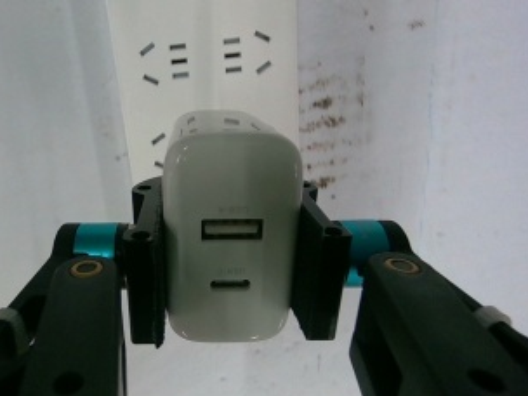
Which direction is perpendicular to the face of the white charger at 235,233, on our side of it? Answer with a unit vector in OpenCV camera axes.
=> (0.21, 0.26, -0.94)
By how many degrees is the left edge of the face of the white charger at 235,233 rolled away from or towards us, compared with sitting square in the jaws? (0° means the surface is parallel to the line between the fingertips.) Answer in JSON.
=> {"direction": "none", "degrees": 0}
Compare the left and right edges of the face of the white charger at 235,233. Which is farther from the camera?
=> right
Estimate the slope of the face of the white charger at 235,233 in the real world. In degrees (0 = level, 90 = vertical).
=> 2 deg
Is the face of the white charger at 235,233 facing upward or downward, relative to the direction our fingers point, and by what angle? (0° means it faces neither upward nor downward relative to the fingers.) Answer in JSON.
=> {"direction": "up", "degrees": 2}
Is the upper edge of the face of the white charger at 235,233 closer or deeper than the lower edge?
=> closer
